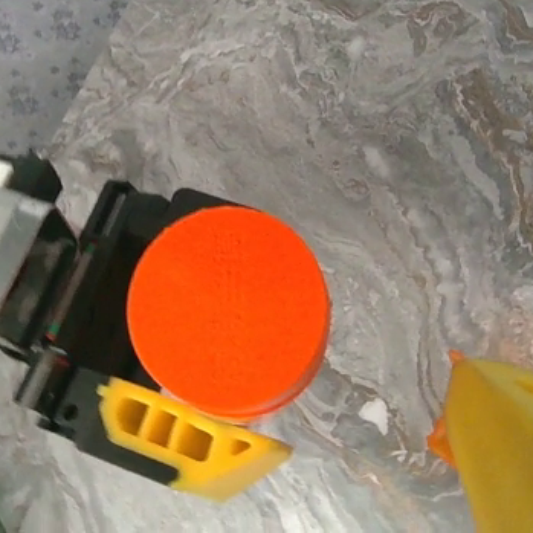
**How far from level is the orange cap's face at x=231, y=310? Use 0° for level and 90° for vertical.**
33°

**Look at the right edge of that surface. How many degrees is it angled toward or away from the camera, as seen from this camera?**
3° toward the camera

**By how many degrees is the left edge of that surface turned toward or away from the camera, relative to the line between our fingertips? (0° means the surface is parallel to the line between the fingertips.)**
6° away from the camera

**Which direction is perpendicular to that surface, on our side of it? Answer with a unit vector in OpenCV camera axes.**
x=0.00, y=-0.21, z=-0.98

